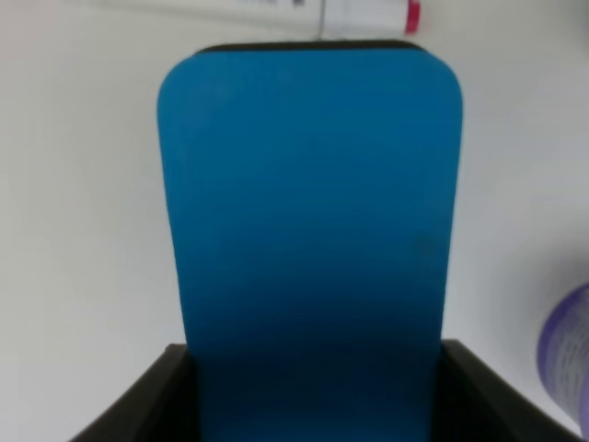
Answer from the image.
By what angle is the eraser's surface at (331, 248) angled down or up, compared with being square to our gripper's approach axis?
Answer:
5° up.
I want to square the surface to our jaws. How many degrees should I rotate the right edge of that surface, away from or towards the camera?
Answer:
Turn it 1° towards the camera.
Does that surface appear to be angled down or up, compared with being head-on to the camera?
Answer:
Down.
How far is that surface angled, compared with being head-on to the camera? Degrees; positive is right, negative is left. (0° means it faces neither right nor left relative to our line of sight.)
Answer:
4
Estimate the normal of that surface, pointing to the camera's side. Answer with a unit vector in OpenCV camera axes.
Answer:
x=0.01, y=0.30, z=-0.95
